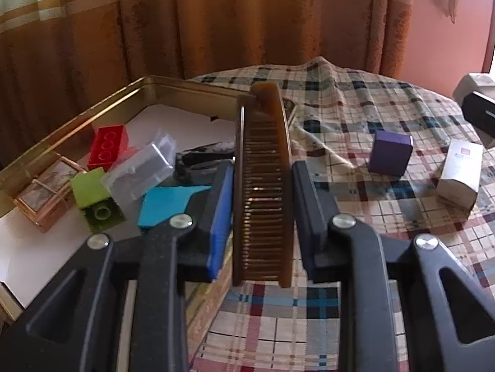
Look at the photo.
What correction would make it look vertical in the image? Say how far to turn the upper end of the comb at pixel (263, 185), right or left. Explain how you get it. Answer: Ends: upper (262, 82); lower (264, 287)
Result: 0°
